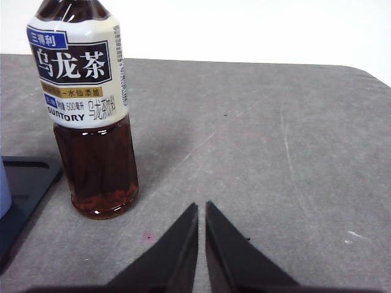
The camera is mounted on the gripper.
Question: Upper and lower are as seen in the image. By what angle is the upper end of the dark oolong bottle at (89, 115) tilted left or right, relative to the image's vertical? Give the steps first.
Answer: Ends: upper (66, 0); lower (110, 217)
Result: Left by 11 degrees.

